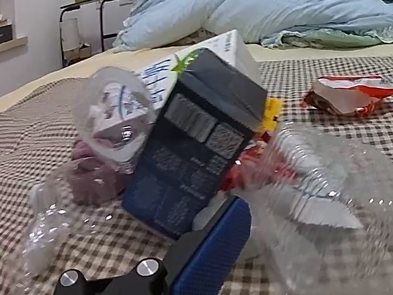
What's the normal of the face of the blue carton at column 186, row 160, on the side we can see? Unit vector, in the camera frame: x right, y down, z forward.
(-0.26, 0.45, -0.85)
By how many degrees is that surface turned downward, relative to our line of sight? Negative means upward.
31
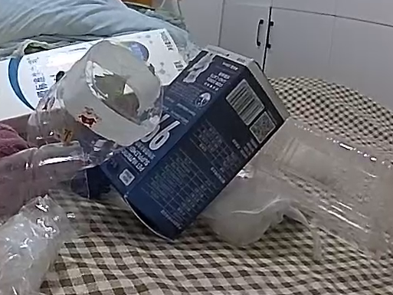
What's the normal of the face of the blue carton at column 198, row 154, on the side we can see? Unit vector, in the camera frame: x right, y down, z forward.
(0.47, 0.34, -0.82)
